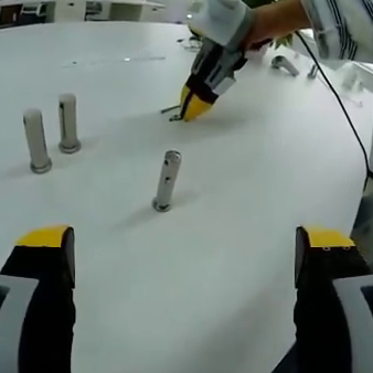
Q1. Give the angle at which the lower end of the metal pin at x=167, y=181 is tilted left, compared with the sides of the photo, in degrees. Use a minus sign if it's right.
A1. 14

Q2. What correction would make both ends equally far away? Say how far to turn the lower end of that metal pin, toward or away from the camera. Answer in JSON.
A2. {"turn": "toward", "degrees": 46}

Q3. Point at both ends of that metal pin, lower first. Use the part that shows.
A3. x=160, y=211 and x=174, y=151

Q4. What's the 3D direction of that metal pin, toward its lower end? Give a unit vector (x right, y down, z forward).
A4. (-0.22, 0.67, 0.71)

